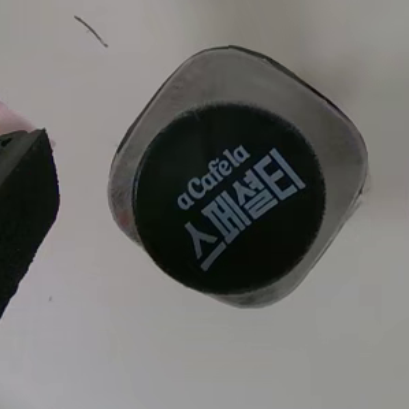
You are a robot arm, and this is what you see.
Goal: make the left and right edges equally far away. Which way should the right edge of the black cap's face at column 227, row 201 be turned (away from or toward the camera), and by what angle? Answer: Turn it 4 degrees away from the camera.
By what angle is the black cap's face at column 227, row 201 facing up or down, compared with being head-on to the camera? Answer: 7 degrees down.
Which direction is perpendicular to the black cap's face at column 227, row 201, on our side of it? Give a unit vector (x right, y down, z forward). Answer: x=-0.11, y=0.12, z=-0.99
